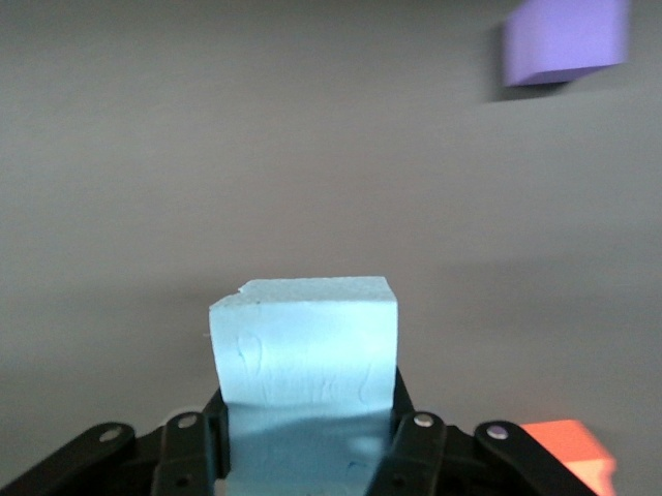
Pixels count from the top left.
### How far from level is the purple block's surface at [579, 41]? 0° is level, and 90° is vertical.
2°

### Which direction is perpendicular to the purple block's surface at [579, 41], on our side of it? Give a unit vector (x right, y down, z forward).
x=0.00, y=0.18, z=-0.98

